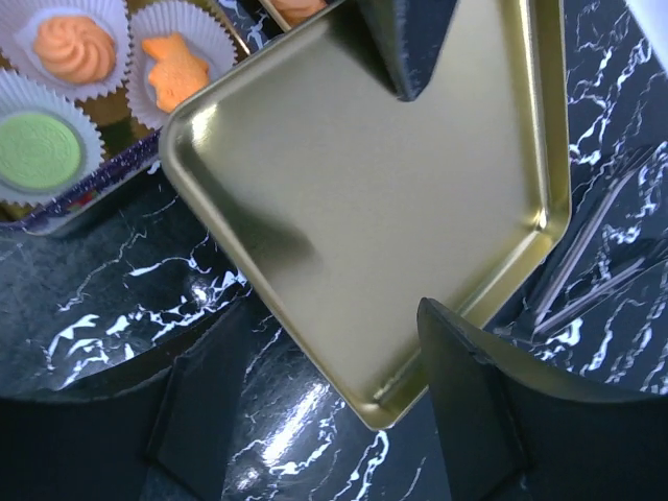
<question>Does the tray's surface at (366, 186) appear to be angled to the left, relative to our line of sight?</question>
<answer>no</answer>
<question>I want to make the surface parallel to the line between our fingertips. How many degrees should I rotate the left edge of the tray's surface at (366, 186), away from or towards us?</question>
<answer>turn it 38° away from us</answer>
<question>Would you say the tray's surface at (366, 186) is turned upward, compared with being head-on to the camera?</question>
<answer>no</answer>
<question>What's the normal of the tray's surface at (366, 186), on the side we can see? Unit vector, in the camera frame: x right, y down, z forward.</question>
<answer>x=0.61, y=0.28, z=-0.74</answer>
